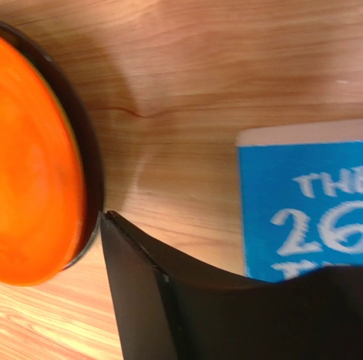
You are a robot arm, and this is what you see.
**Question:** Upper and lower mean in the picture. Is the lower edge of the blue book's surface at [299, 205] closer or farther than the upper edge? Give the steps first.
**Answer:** Normal (right, down, forward): [-0.24, 0.39, -0.89]
Result: Farther.

